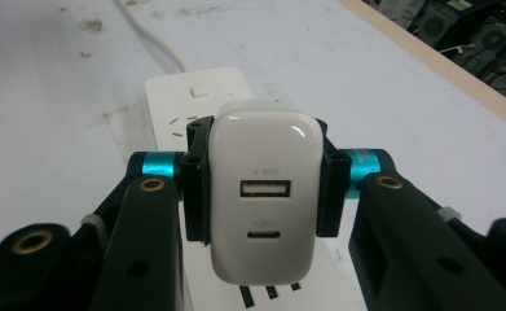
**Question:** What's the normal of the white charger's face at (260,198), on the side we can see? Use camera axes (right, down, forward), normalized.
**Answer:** [0.06, 0.20, -0.98]

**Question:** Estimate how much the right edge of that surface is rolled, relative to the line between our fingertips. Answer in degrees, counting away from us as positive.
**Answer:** -1

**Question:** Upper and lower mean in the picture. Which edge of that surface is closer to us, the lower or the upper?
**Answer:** upper

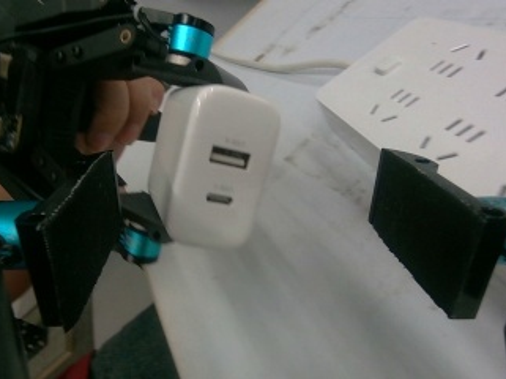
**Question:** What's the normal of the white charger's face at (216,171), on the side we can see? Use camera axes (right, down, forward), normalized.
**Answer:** [0.23, 0.26, -0.94]

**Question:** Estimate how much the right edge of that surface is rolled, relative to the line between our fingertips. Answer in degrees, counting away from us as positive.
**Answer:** 8

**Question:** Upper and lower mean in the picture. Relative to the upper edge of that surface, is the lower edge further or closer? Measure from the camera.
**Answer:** further

